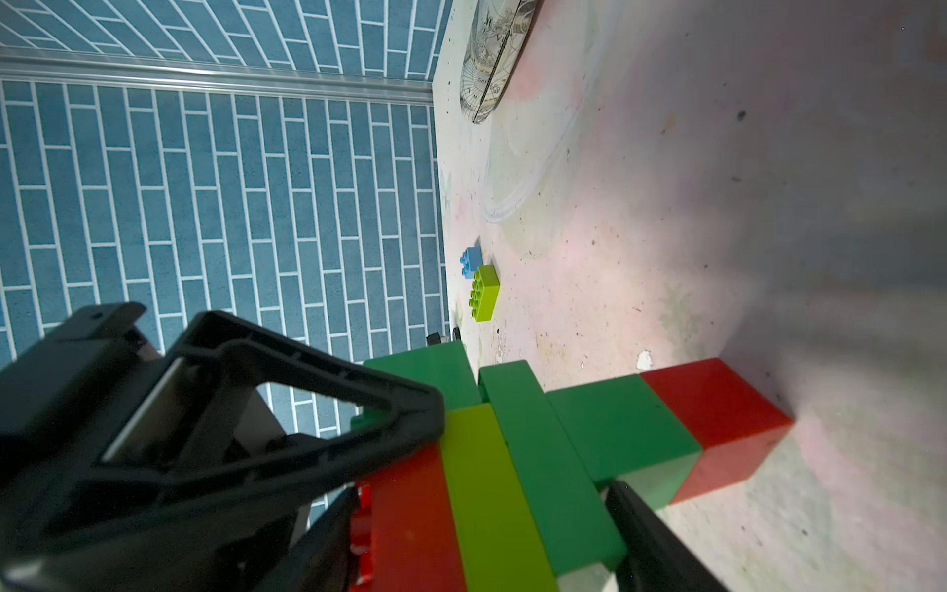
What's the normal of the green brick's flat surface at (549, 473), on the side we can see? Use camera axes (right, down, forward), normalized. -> (0.06, -0.83, -0.55)
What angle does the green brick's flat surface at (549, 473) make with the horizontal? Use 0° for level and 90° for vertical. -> 88°
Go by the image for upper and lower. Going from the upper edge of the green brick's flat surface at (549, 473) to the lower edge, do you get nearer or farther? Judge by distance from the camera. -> nearer
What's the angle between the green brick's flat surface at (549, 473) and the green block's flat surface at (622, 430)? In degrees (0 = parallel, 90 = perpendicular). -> 1°
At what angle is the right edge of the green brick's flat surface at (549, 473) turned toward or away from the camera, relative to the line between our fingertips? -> 4° away
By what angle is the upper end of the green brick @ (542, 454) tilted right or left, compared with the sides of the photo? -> 24° left
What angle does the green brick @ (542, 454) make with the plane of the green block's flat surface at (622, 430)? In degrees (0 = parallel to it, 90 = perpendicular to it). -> 0°
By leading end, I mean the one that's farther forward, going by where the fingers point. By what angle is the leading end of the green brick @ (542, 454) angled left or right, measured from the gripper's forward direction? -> 17° left
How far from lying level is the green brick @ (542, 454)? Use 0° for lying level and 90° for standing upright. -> 1°
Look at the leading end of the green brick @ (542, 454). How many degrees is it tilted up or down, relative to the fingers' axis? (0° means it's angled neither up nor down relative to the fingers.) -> 9° up
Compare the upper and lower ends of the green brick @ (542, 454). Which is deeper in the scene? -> upper
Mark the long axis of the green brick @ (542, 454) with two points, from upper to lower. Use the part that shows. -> (499, 358) and (598, 578)
